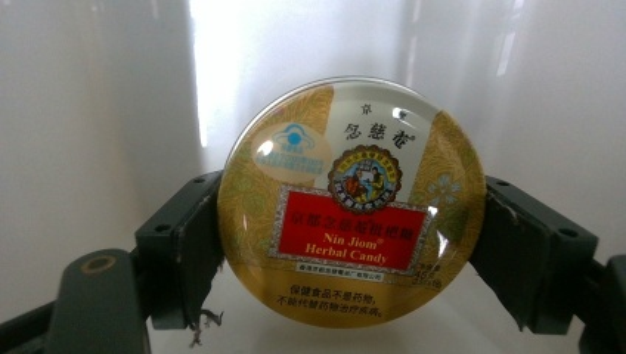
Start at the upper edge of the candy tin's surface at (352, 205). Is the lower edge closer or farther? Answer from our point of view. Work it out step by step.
Normal (right, down, forward): x=0.02, y=0.29, z=-0.96
Result: Farther.
